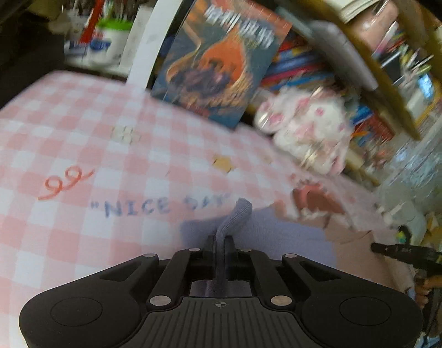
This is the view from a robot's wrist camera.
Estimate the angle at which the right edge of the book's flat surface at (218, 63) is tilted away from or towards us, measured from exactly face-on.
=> away by 3°
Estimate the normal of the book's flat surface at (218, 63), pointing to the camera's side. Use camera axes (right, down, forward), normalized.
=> [0.06, 0.48, -0.88]
